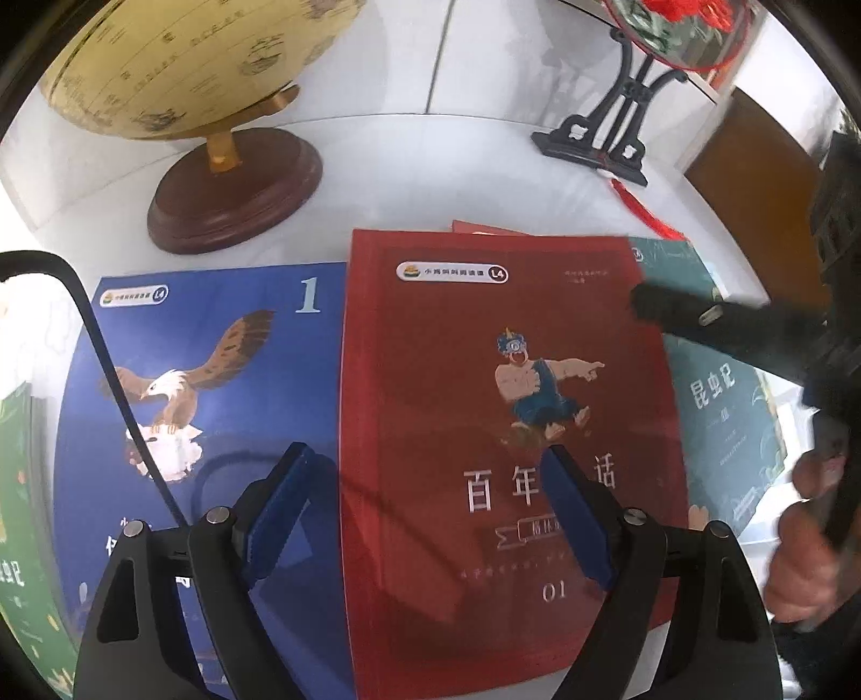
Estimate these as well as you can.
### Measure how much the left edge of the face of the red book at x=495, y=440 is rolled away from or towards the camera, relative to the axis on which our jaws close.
towards by 5 degrees

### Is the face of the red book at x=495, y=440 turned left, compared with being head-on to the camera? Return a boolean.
false

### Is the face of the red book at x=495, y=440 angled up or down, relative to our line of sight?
up

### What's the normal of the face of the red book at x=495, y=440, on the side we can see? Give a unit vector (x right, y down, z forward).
x=0.11, y=-0.42, z=-0.90

